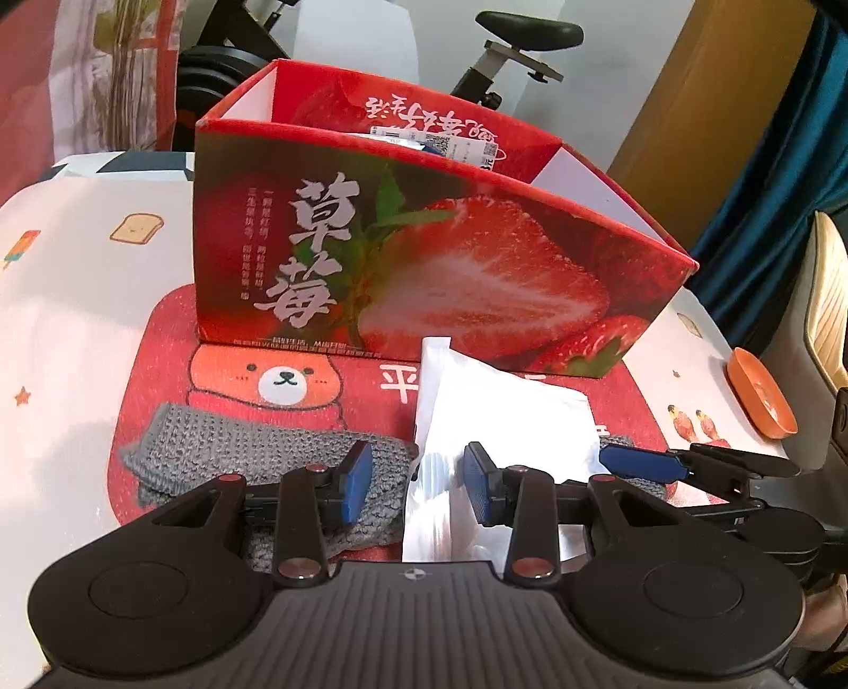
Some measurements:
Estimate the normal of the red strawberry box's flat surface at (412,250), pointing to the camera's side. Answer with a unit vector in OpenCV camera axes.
(0.17, 0.73, -0.66)
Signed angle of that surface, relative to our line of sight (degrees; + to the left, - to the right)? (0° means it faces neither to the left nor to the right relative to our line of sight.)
-10
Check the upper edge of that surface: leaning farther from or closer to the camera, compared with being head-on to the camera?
Closer
